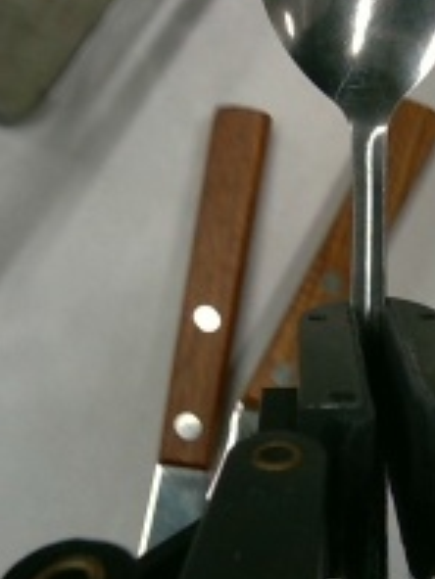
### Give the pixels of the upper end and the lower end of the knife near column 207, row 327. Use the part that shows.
column 247, row 108 and column 167, row 553

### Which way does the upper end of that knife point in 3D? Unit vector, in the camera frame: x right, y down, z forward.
[0.17, -0.95, 0.24]

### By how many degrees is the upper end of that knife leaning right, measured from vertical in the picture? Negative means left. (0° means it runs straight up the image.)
10

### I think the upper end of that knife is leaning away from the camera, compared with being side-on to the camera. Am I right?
Yes

